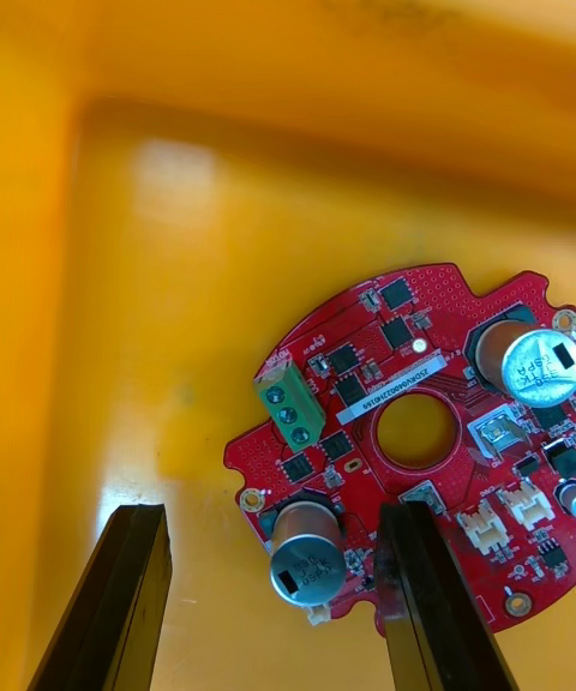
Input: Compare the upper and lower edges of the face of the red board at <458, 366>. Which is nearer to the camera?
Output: Upper
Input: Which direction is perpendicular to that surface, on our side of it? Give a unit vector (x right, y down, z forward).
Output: x=-0.02, y=0.20, z=-0.98
